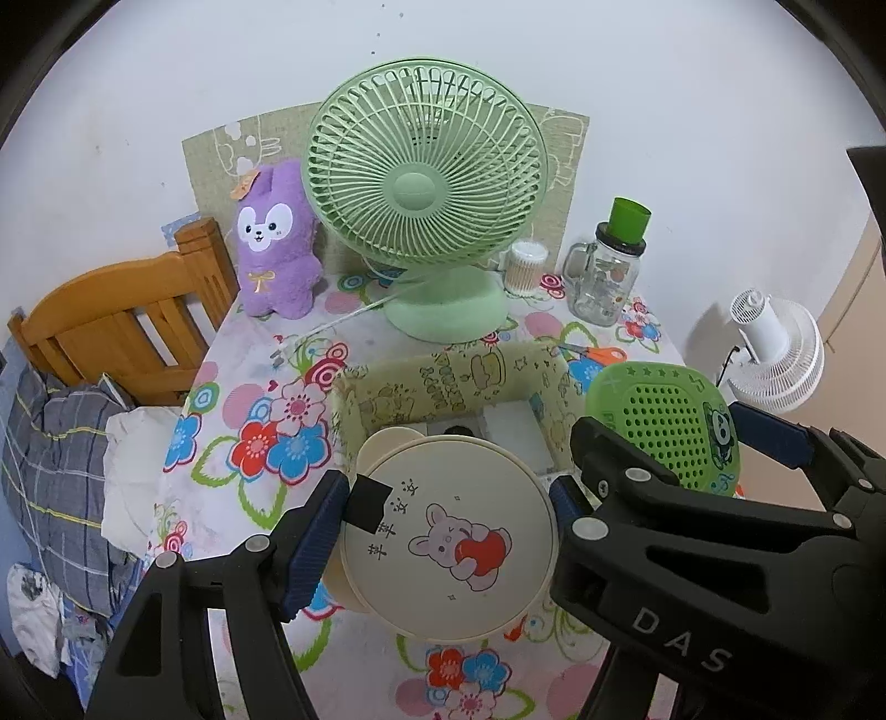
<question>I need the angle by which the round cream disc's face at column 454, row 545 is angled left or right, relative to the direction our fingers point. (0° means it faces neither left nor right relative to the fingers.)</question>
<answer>Right by 1°</answer>
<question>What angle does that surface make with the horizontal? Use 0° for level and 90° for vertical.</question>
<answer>12°</answer>
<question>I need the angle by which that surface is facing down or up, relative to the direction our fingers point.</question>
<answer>Up by 42°</answer>
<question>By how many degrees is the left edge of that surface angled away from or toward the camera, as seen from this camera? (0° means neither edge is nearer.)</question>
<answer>Toward by 3°</answer>
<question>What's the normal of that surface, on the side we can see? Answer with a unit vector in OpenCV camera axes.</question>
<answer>[0.02, -0.51, -0.86]</answer>
